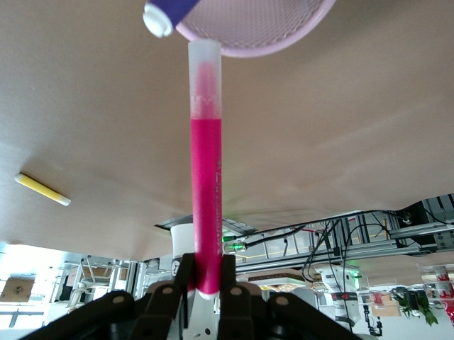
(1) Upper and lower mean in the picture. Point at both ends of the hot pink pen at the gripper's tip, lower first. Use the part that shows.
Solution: [211, 298] and [203, 39]
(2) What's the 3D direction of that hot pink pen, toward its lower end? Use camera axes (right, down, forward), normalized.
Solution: x=0.01, y=0.97, z=0.22
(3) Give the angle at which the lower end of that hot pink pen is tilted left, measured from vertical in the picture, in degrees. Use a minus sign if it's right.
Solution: -2
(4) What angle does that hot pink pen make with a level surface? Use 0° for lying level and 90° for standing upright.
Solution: 49°.
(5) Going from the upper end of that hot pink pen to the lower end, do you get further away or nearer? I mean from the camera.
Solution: Further away.
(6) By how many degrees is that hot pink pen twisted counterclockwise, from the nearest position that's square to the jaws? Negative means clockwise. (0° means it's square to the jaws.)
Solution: 0
